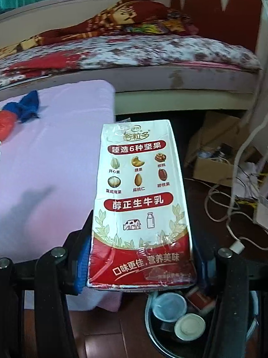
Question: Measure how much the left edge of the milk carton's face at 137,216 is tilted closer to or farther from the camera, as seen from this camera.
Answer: farther by 7°

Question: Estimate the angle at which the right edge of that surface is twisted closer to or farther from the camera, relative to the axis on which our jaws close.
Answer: closer by 6°

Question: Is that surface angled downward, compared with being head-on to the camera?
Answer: no

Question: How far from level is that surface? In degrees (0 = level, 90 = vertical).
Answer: 12°

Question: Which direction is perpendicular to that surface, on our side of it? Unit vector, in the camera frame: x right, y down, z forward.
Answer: (-0.13, -0.52, -0.84)

